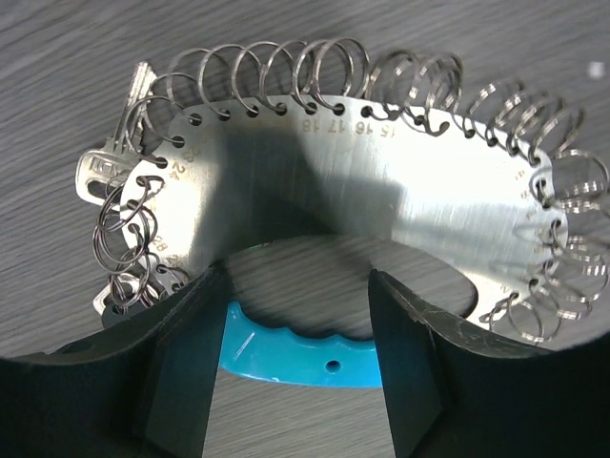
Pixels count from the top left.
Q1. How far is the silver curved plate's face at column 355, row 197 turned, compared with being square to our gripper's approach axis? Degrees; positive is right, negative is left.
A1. 2

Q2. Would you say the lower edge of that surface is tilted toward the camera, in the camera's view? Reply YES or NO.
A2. NO

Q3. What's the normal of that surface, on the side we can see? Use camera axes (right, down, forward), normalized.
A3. x=0.04, y=0.38, z=-0.92

